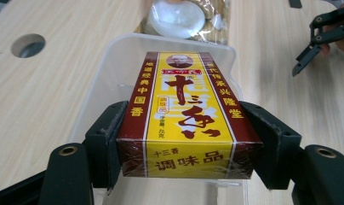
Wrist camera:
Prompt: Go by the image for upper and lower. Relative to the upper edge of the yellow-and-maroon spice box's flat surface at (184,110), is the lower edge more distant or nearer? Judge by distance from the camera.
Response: Nearer.

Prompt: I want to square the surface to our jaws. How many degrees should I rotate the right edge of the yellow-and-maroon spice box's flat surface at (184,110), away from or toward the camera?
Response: Turn it 1 degree toward the camera.

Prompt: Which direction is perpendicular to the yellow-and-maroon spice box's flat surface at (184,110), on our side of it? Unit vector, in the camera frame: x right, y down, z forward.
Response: [0.03, -0.81, -0.59]

